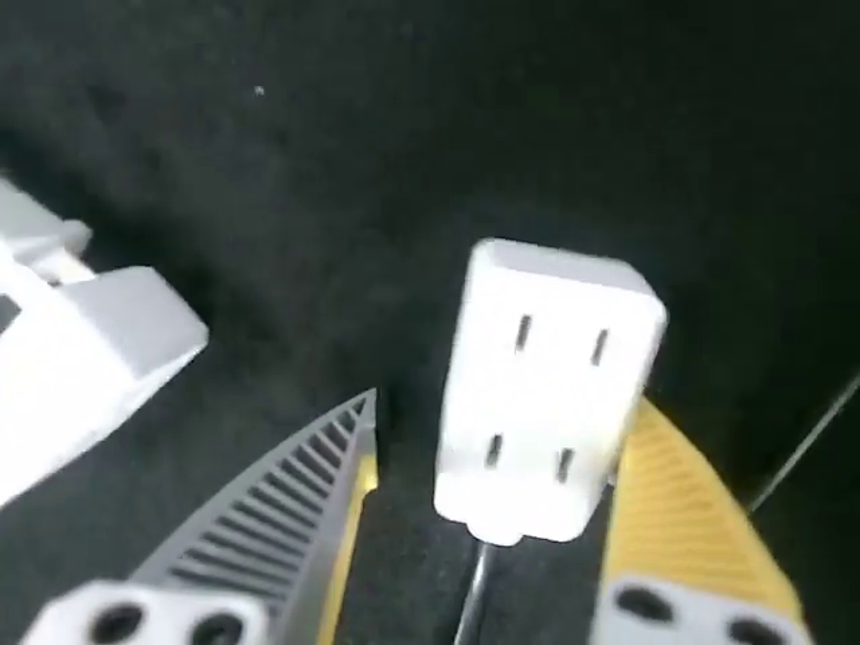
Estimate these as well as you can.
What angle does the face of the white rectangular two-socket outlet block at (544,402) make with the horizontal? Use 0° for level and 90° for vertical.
5 degrees
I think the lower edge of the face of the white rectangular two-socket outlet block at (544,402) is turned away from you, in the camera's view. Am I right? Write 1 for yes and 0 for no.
1
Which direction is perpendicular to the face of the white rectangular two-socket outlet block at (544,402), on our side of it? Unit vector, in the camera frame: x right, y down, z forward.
[-0.10, 0.34, -0.94]
